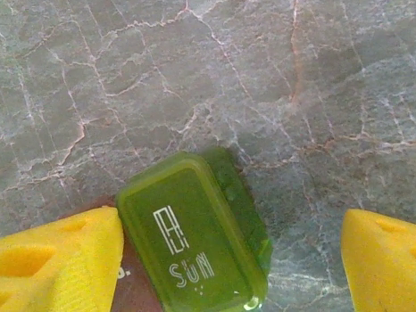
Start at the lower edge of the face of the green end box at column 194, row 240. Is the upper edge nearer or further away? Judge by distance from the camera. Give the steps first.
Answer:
Normal (right, down, forward): x=-0.32, y=0.19, z=-0.93
Result: nearer
